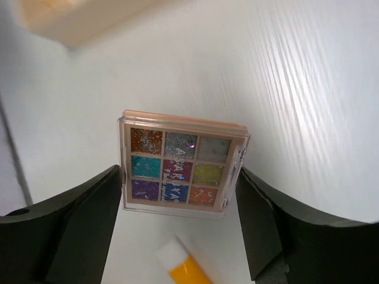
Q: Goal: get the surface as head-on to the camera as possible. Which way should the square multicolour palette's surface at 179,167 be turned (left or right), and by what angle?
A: turn it 7° right
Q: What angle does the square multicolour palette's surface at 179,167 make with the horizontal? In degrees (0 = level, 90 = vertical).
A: 29°
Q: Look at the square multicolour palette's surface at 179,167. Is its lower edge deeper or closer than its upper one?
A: deeper
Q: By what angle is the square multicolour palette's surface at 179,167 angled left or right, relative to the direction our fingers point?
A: 3° left
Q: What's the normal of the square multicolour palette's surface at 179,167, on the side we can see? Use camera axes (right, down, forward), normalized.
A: (-0.06, 0.53, -0.85)
